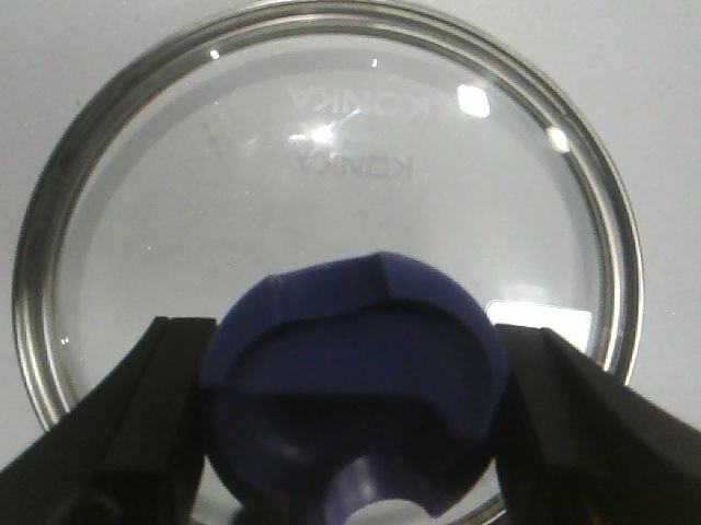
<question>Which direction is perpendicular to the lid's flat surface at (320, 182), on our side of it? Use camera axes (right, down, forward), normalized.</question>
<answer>[0.03, 0.20, -0.98]</answer>
